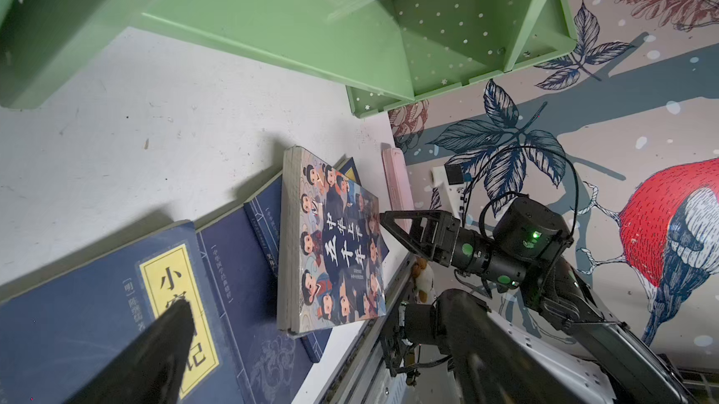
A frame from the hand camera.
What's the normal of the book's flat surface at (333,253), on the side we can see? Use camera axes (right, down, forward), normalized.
x=0.92, y=-0.16, z=-0.37
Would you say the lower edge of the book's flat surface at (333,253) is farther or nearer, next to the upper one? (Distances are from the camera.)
Nearer.
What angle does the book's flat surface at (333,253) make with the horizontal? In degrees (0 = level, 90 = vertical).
3°.
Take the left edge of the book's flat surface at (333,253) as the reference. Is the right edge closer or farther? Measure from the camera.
Farther.
